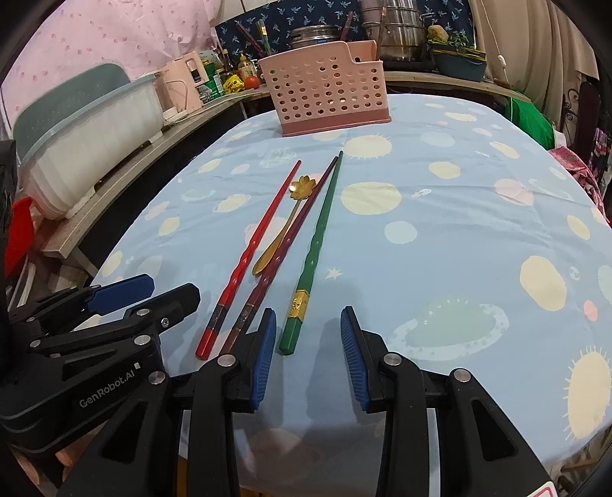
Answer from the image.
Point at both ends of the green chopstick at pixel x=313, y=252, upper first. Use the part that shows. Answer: x=341, y=150 and x=285, y=354
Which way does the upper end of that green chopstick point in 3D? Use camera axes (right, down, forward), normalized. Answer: x=0.23, y=-0.72, z=0.65
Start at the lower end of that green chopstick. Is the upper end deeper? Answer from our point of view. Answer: Yes
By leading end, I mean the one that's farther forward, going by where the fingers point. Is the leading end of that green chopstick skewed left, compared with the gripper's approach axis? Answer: No
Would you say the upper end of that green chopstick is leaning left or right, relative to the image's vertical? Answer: Right
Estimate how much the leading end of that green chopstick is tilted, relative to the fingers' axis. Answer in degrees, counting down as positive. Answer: -35
